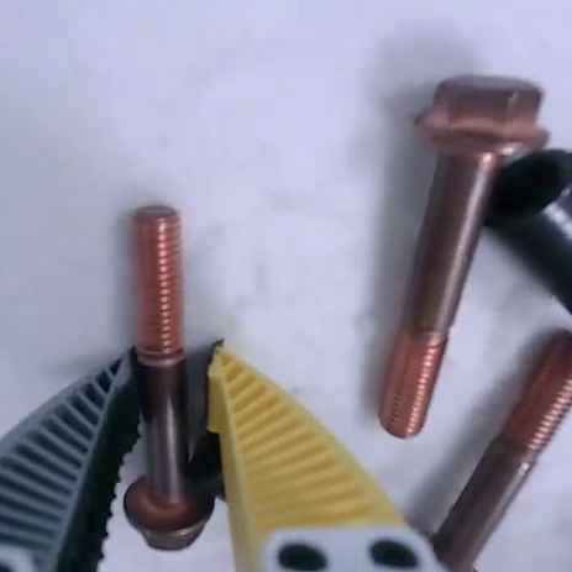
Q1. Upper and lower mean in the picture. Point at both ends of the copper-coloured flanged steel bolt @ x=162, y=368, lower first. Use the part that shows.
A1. x=167, y=549 and x=158, y=206

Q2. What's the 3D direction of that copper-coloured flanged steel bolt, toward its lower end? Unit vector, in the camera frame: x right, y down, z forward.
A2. [-0.05, 0.95, 0.32]

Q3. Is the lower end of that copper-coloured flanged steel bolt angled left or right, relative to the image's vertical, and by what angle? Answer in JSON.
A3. {"direction": "right", "degrees": 1}

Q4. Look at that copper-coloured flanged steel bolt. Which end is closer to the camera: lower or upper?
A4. Upper

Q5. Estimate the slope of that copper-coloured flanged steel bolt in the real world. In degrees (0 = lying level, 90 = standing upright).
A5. 4°

